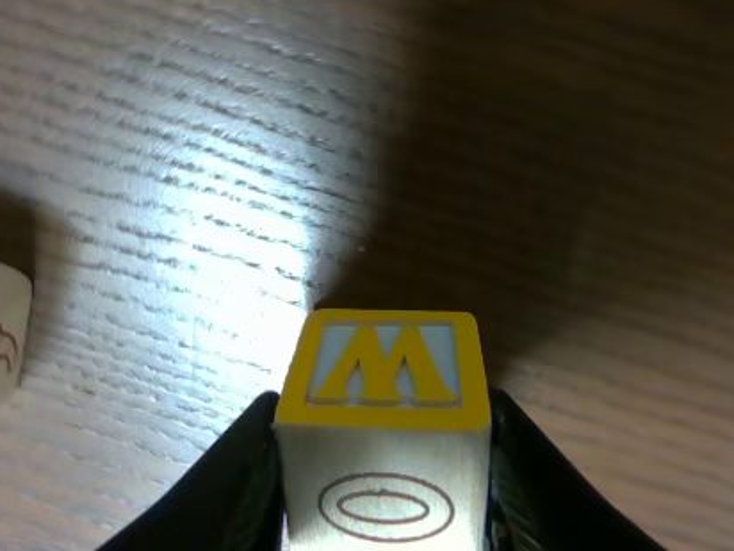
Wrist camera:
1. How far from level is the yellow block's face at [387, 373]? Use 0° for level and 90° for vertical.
82°
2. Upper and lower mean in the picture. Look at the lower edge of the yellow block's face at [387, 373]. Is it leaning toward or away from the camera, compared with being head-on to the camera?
toward
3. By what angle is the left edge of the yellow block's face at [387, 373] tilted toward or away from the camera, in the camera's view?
1° away
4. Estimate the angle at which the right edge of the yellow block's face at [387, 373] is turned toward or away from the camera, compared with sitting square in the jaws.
1° toward
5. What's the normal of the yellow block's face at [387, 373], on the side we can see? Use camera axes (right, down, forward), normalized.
(-0.03, -0.81, -0.58)
